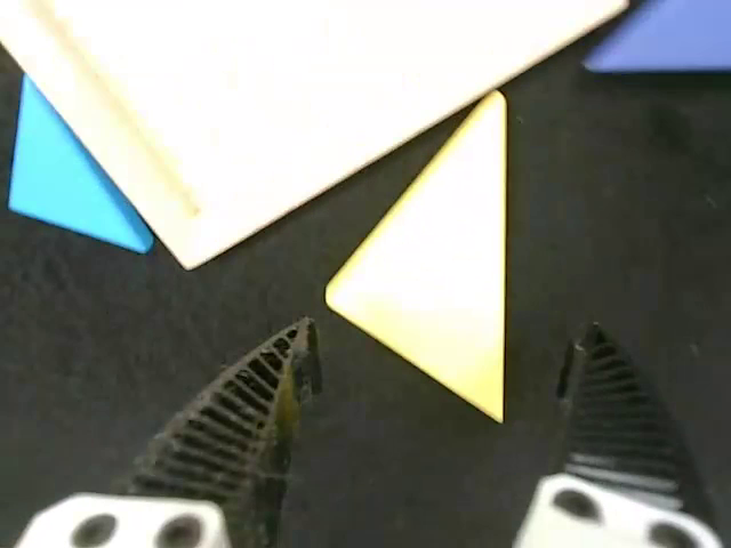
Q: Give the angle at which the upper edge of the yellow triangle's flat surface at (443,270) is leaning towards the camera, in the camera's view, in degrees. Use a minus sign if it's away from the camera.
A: 27
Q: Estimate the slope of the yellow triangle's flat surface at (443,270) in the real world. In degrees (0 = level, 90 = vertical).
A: 1°
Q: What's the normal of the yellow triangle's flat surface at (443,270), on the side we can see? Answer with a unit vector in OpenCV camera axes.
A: x=0.02, y=0.45, z=-0.89
